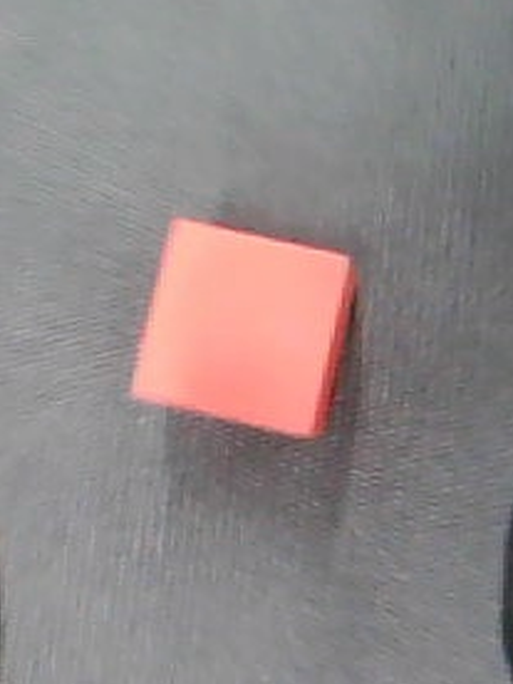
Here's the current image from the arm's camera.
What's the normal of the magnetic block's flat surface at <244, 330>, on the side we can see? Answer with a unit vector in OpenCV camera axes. [-0.15, -0.09, -0.99]
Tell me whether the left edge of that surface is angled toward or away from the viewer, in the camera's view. Away.
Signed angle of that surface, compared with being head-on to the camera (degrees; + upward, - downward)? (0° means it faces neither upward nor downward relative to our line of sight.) 6
